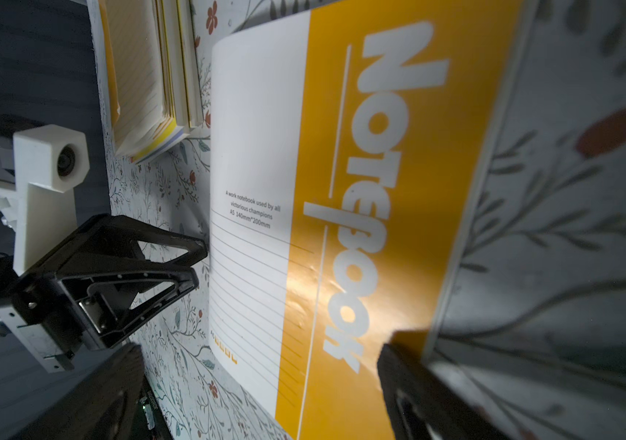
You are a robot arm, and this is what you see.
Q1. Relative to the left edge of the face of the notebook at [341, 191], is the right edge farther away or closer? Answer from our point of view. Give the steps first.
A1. Normal (right, down, forward): (-0.53, 0.16, -0.83)
Result: Closer.

